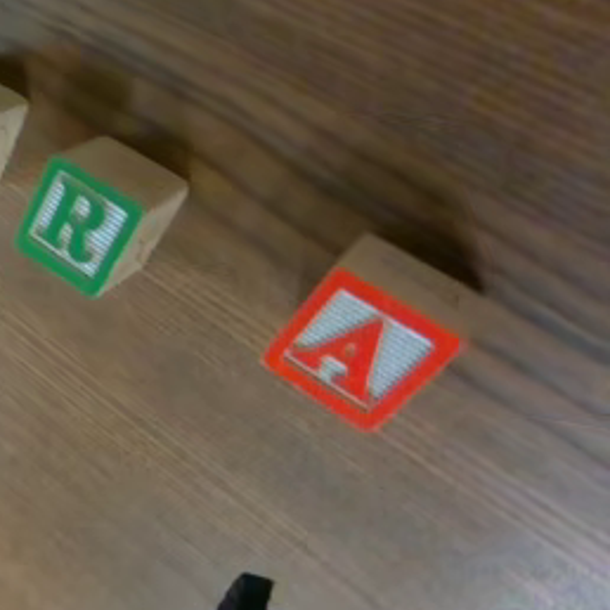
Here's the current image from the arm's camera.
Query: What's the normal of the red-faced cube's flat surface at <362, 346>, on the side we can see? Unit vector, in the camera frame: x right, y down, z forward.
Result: [-0.20, 0.29, -0.94]
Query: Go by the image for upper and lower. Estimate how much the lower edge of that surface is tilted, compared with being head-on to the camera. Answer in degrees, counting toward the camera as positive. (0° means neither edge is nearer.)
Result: -20
